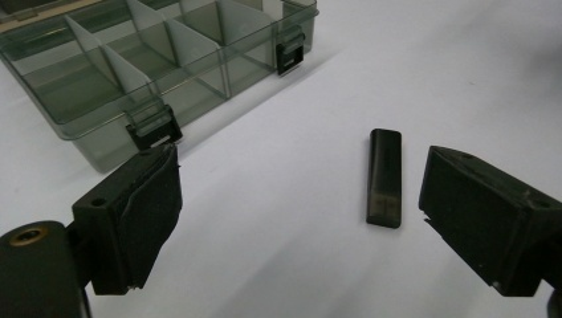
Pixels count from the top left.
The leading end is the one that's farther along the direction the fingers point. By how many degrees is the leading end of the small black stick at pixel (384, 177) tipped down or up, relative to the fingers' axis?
35 degrees up

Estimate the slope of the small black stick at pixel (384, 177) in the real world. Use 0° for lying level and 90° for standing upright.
3 degrees

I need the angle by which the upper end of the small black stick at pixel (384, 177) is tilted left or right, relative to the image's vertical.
1 degree right

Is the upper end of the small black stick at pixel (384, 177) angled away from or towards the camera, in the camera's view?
Away

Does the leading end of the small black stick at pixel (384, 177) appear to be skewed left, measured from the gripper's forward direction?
Nope

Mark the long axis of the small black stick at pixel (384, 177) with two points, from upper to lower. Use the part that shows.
(385, 128) and (383, 227)

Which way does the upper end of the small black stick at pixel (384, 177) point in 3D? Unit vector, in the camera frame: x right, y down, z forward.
(0.22, -0.77, 0.59)

